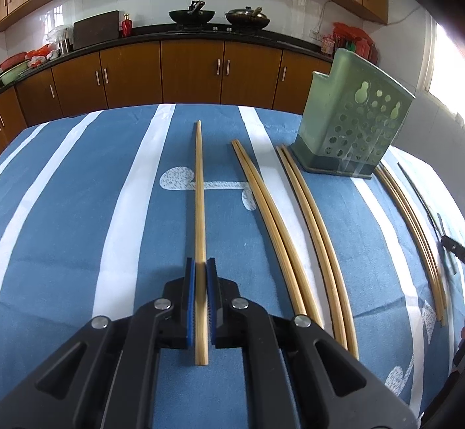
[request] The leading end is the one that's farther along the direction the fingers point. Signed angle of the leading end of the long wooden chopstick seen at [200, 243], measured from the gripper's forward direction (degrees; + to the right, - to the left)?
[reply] -1
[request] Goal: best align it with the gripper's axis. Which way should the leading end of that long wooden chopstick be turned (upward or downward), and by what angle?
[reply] Turn it 35° downward.
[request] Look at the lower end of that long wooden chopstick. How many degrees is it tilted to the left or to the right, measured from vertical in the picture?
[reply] 1° to the right.
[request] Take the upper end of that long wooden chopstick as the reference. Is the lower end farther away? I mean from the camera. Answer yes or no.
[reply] No.
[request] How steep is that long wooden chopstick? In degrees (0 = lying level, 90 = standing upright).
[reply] 1°.
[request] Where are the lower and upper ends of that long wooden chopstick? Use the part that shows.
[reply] [202, 365] and [198, 120]
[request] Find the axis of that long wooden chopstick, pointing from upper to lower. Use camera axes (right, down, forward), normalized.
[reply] [0.11, 0.77, -0.63]
